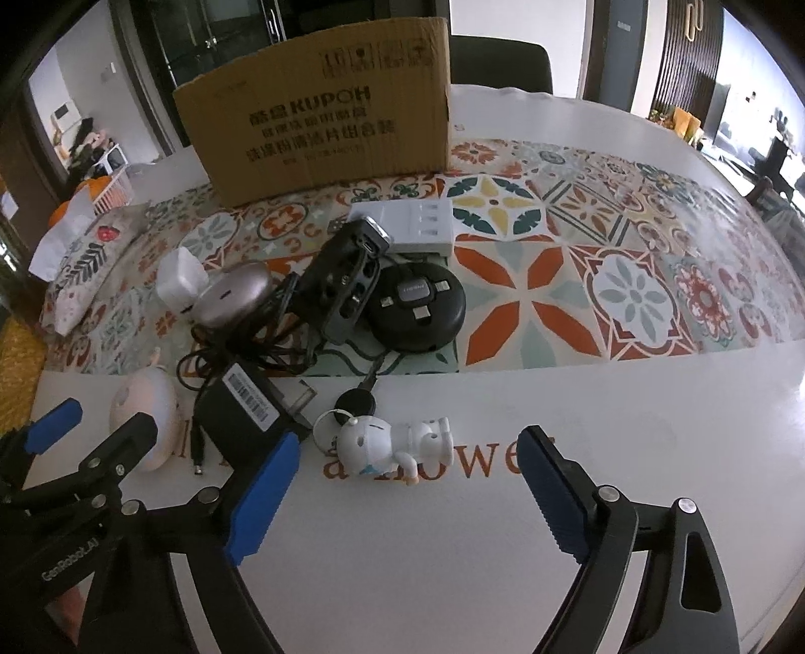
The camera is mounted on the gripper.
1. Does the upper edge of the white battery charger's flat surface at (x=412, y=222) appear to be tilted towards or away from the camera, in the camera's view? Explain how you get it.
Normal (right, down, forward): [-0.10, -0.50, -0.86]
Result: Away
